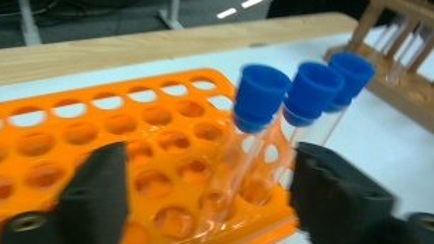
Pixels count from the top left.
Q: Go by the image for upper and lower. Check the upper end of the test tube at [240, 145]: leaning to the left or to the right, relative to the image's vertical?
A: right
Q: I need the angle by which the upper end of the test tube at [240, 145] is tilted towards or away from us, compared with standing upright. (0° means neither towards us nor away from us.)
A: towards by 2°
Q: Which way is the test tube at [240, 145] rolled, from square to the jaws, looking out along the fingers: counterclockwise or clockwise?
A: CW
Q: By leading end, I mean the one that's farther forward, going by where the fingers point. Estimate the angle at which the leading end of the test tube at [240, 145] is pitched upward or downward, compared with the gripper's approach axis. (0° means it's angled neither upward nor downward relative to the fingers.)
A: down by 58°
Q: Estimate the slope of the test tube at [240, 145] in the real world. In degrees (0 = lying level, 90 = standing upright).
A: 88°
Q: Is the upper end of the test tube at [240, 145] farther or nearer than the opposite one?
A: nearer
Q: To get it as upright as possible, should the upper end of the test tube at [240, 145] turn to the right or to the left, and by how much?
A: 0°
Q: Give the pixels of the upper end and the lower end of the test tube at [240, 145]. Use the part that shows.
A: [270, 67] and [210, 220]
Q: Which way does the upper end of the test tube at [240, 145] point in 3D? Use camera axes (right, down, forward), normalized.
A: x=0.20, y=-0.72, z=-0.66
